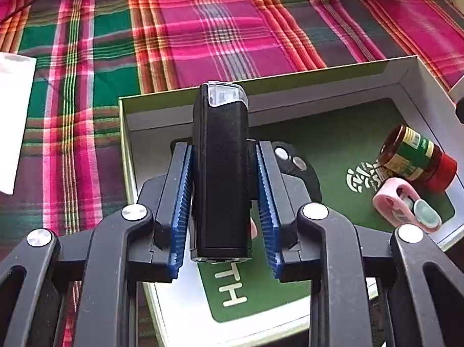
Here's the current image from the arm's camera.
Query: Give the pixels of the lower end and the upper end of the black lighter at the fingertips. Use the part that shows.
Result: 221,262 and 221,81
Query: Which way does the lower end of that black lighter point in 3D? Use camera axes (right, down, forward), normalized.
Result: [0.01, 0.96, -0.28]
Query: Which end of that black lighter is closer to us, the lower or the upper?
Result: lower
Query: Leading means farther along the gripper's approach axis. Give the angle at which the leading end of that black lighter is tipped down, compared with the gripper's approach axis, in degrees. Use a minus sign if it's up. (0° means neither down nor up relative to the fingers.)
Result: -40
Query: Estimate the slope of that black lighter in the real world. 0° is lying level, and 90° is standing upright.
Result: 10°
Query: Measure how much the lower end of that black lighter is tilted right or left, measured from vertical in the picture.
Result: 0°
